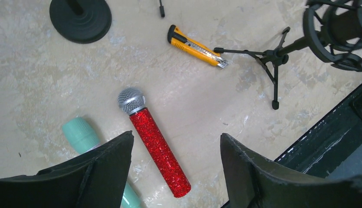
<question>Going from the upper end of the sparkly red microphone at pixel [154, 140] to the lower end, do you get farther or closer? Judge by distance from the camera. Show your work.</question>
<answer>Ends: lower [185, 194]; upper [124, 89]
Axis, upper to lower (right, down, forward): x=0.48, y=0.87, z=0.07
Result: farther</answer>
